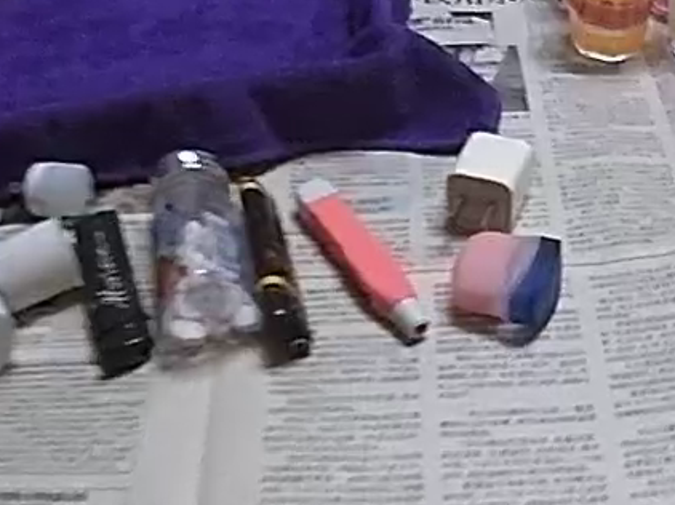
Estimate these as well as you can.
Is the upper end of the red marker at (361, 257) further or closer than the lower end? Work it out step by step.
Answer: Ends: upper (297, 180); lower (424, 335)
Axis, lower to upper (right, down, forward): x=-0.47, y=-0.59, z=0.65
Result: Further
